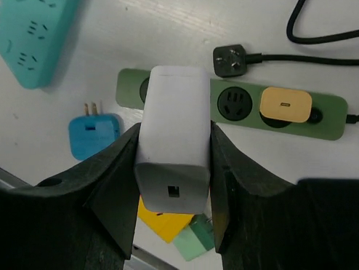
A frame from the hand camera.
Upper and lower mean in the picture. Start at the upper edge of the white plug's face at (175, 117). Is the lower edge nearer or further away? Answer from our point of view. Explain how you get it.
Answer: Normal (right, down, forward): x=0.00, y=-0.54, z=-0.84
Result: nearer
